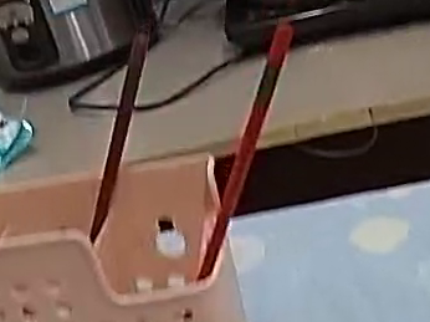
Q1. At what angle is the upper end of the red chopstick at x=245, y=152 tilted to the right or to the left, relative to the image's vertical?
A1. 18° right

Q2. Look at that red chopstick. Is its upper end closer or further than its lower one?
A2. Closer

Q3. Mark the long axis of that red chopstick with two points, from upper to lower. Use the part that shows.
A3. x=288, y=21 and x=200, y=283

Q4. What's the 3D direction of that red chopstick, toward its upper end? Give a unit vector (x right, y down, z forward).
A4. (0.31, -0.93, -0.19)

